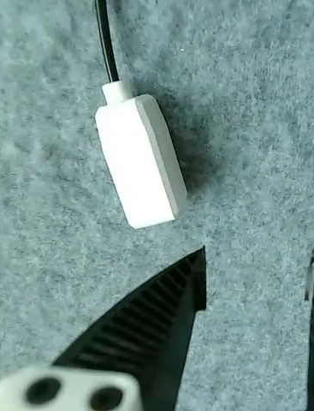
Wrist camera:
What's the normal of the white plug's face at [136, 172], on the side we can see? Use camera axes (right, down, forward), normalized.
(-0.23, 0.37, -0.90)

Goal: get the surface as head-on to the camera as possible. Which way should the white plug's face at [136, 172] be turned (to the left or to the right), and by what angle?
turn it 17° to the right

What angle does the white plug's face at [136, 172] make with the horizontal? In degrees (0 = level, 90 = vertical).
5°

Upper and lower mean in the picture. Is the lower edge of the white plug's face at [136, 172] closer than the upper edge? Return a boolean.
false

